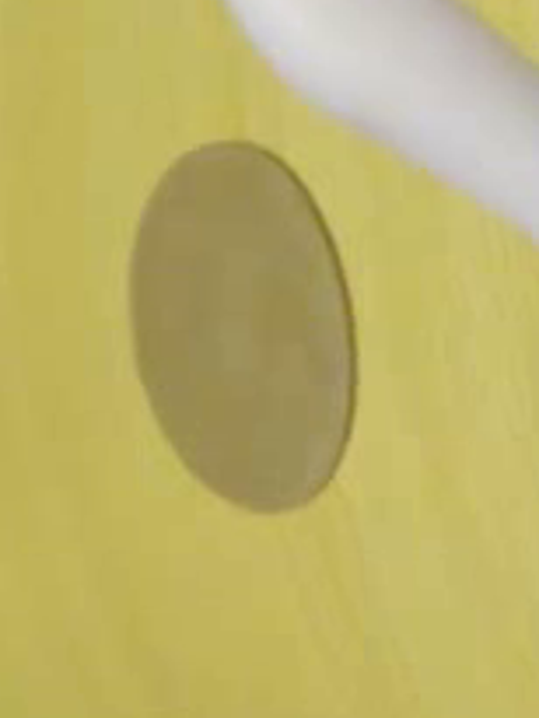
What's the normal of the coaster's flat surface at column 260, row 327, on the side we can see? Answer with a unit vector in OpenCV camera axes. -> (-0.77, 0.03, -0.64)
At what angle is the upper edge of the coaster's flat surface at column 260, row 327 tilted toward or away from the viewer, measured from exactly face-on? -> 0°
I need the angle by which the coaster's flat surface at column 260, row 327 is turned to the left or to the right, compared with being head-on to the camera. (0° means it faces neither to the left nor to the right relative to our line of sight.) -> Left by 51°
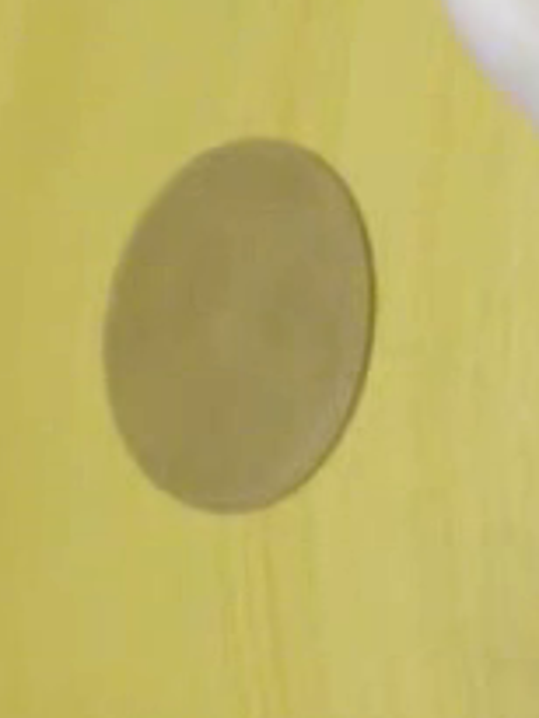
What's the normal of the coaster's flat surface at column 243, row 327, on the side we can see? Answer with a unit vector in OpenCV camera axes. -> (-0.66, -0.20, -0.72)
